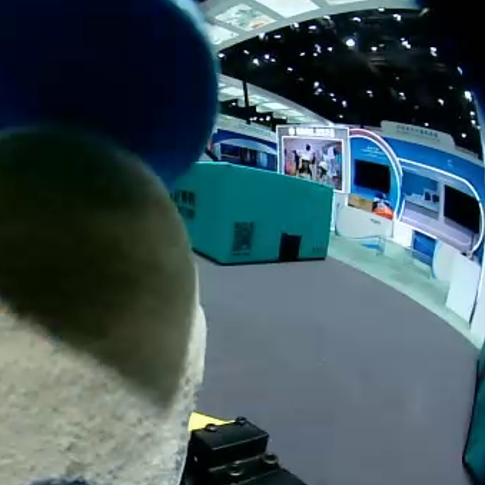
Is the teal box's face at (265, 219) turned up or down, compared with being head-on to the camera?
down
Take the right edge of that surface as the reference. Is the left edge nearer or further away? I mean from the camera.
nearer
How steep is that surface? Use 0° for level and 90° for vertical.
90°
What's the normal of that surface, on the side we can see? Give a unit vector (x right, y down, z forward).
[0.65, 0.23, -0.72]
